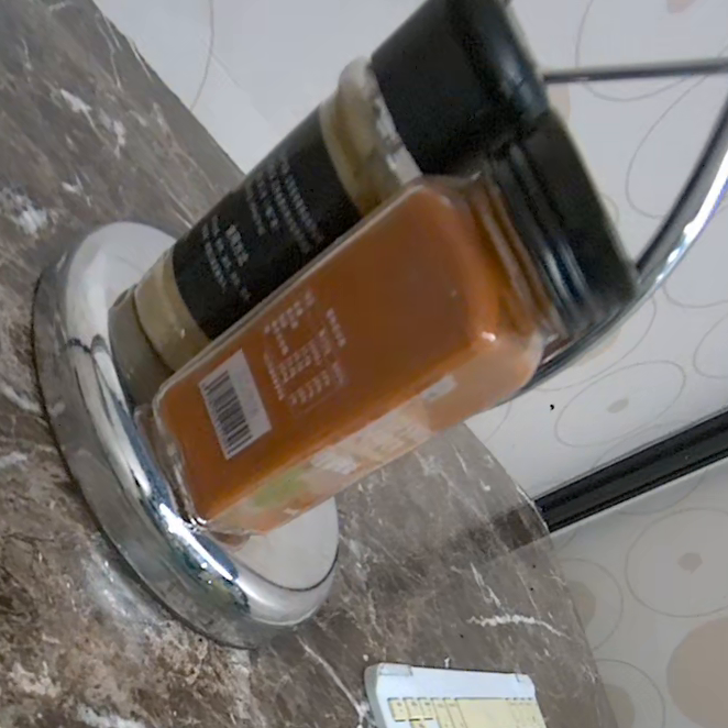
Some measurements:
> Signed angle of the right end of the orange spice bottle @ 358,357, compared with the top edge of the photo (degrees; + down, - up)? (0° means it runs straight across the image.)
-34
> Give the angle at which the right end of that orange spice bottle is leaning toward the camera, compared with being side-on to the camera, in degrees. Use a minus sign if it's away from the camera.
11
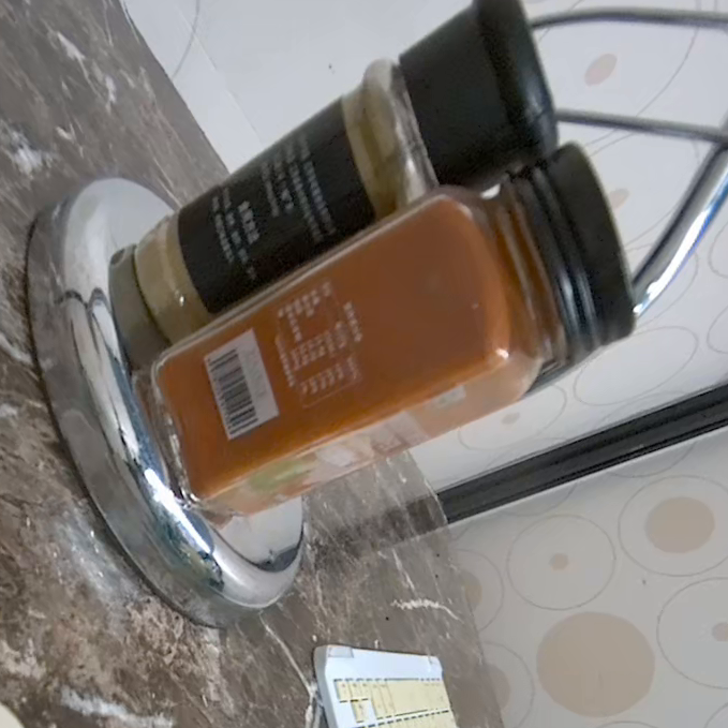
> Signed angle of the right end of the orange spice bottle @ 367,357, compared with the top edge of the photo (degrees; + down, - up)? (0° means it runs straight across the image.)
-28
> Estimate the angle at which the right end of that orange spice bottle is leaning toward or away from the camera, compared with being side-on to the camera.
5 deg toward
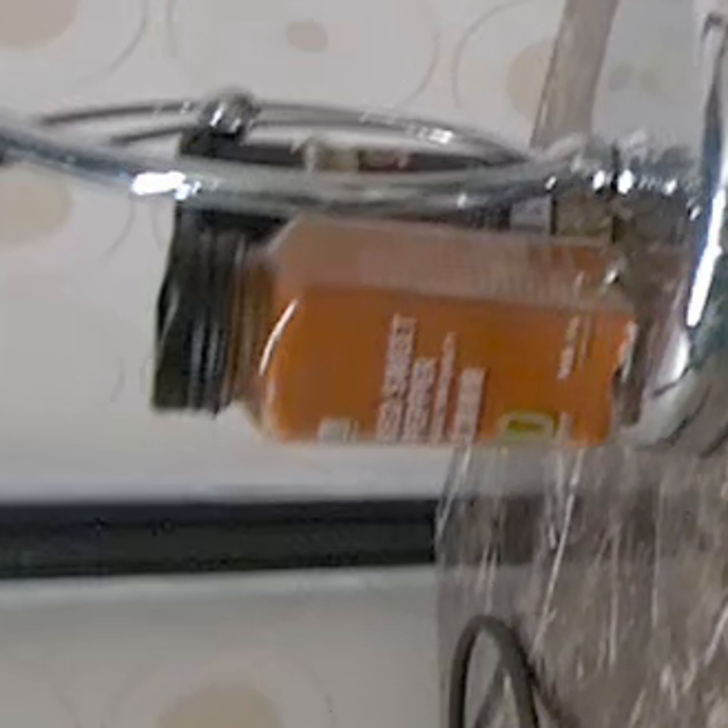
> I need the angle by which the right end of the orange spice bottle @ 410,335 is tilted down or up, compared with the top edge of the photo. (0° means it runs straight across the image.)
3 deg down
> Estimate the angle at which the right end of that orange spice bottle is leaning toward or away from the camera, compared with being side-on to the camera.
4 deg away
